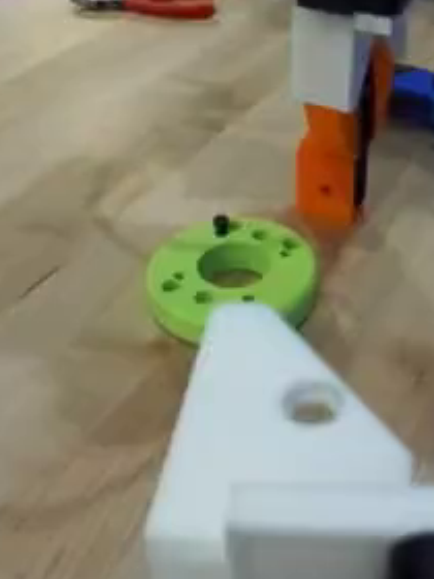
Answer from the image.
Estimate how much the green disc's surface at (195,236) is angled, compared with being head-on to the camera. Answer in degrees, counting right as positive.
-8
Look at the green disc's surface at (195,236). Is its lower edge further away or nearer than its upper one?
Nearer.
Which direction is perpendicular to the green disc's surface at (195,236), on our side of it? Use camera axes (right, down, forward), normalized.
[-0.08, -0.74, -0.66]
